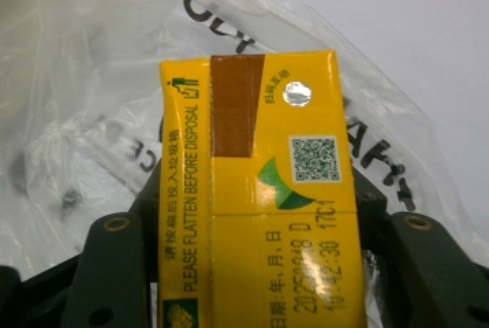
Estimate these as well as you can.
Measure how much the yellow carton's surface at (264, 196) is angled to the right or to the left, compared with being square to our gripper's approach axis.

3° left

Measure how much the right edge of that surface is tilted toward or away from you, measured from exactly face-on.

4° away

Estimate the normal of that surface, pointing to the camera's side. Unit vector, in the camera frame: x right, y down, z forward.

(0.01, -0.23, -0.97)

